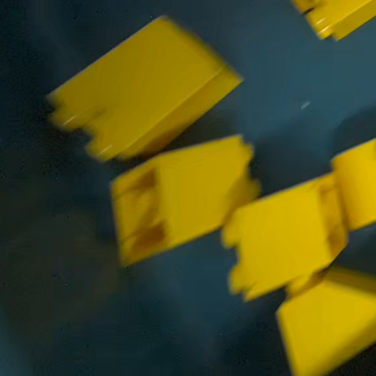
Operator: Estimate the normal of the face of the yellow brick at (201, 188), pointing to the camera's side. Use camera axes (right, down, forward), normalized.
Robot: x=0.35, y=-0.15, z=-0.92
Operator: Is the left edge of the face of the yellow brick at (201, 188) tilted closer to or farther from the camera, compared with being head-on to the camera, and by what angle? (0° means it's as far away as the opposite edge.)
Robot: 22° closer to the camera
